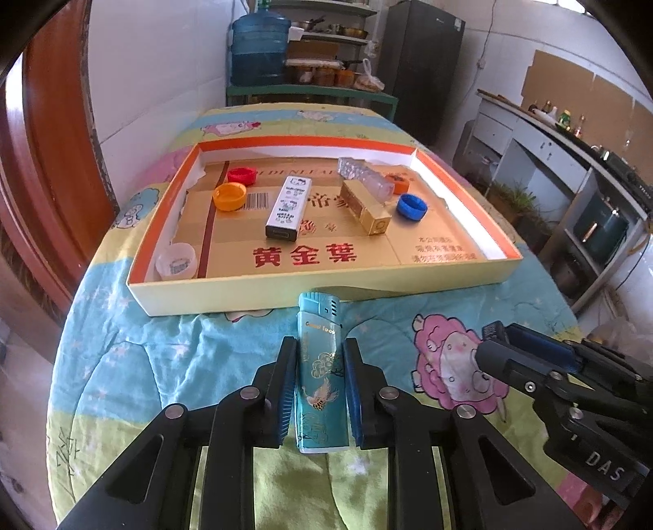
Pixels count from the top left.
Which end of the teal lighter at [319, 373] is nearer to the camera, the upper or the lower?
the lower end
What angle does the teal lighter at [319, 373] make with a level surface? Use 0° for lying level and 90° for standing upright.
5°
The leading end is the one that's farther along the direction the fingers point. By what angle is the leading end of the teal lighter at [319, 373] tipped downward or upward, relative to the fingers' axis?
40° upward
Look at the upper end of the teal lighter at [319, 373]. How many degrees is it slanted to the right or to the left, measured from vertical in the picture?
1° to the left
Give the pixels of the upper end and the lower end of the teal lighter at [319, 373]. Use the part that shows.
[318, 292] and [320, 452]
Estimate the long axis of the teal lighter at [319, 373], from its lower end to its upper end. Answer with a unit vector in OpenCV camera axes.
[-0.03, -0.79, 0.62]
